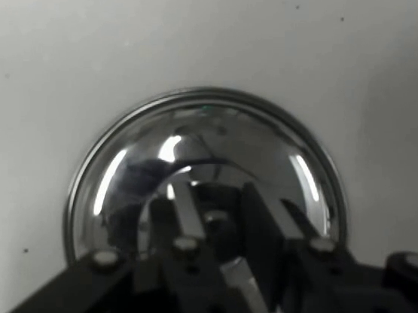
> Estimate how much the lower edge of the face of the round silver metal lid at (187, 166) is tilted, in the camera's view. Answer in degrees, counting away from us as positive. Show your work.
Normal (right, down, forward): (0.14, 0.02, -0.99)
Result: 2
